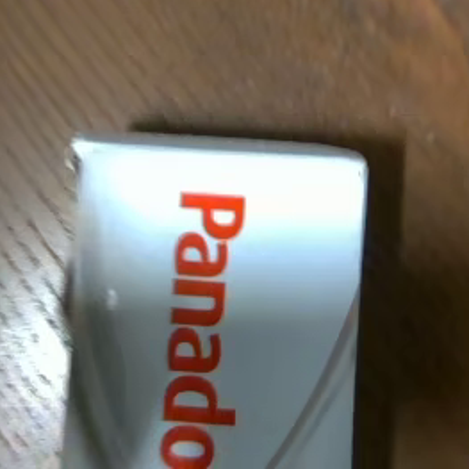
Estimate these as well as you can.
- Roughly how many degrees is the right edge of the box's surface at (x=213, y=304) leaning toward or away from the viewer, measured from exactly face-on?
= 5 deg toward
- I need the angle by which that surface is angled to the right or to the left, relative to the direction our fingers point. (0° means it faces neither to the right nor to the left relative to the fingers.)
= 4 deg left
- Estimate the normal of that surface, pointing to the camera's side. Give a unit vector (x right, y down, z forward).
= [-0.05, 0.01, -1.00]
